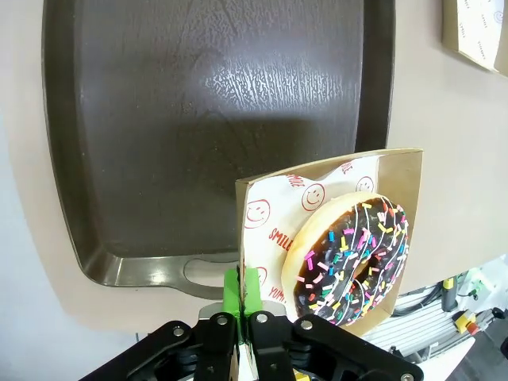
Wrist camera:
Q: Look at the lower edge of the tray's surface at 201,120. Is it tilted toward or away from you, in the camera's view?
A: Away
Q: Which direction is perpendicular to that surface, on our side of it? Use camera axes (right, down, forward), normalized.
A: x=0.20, y=0.37, z=-0.91
